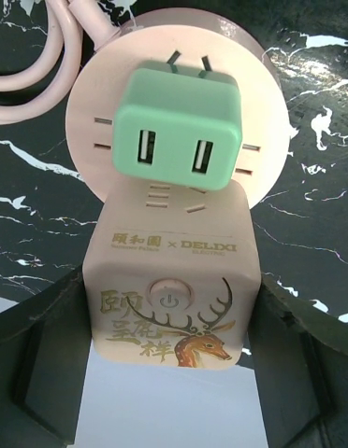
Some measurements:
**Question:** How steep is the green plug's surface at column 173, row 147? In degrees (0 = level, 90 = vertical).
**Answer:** 1°

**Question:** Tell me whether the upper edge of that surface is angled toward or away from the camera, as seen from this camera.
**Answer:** toward the camera

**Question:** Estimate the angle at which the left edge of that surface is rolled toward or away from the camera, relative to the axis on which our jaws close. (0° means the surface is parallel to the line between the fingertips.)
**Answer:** away from the camera by 4°

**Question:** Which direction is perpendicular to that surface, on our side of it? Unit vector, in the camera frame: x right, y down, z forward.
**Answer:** [-0.07, 0.64, -0.76]

